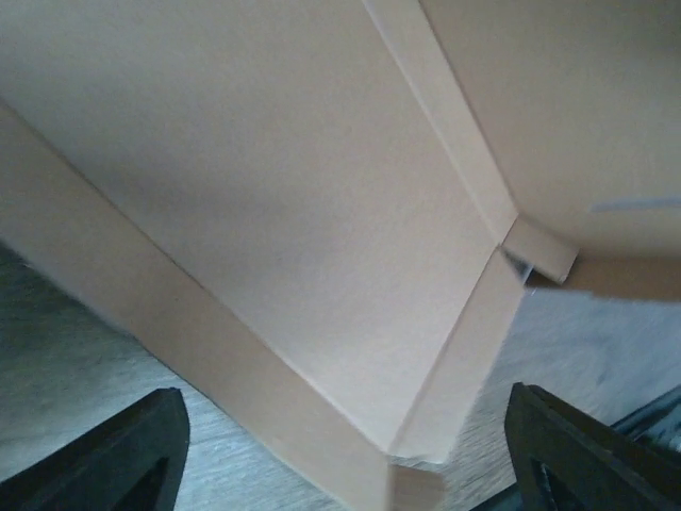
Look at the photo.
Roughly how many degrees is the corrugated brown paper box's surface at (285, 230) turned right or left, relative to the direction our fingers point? Right by 40°
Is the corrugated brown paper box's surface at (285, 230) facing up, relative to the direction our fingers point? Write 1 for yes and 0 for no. 1
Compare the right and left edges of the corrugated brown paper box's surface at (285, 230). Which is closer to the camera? The left edge
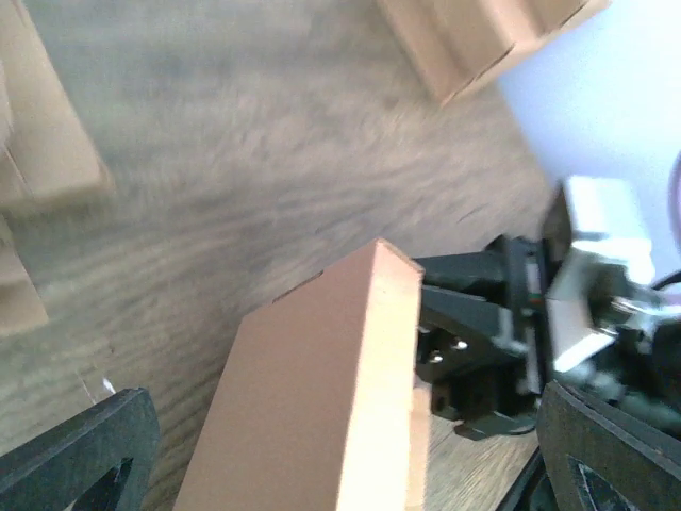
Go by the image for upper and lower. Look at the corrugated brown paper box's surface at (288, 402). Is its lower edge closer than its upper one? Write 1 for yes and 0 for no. 1
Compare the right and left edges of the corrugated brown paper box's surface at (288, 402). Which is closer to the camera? The right edge
